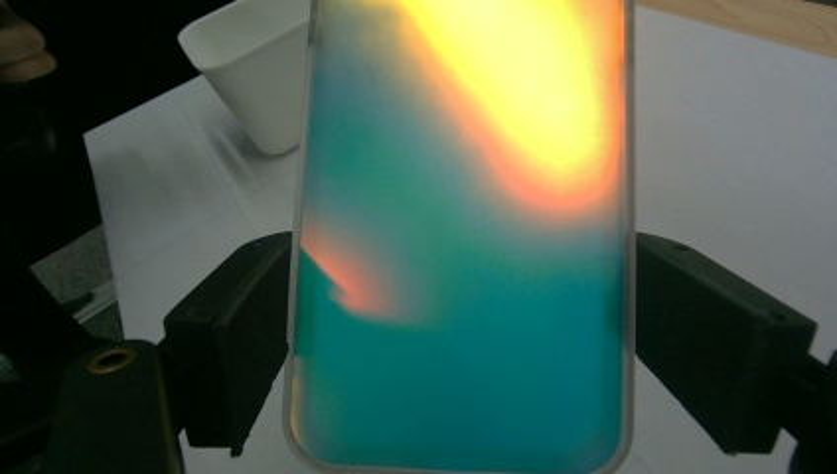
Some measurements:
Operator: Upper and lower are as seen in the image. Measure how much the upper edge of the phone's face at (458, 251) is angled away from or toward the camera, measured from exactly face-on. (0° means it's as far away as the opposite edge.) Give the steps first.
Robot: Normal (right, down, forward): [0.02, -0.08, -1.00]
Result: 2 deg away
